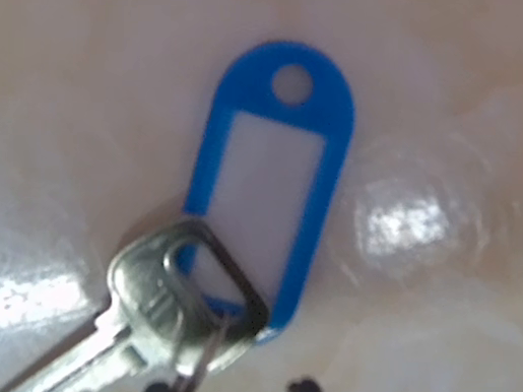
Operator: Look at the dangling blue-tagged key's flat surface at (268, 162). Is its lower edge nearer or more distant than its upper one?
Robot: More distant.
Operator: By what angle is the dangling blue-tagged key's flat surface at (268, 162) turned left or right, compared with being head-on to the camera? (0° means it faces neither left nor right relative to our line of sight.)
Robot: 4° right.
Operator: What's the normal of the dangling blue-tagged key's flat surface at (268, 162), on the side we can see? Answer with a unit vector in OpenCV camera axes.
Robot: [0.05, 0.43, -0.90]
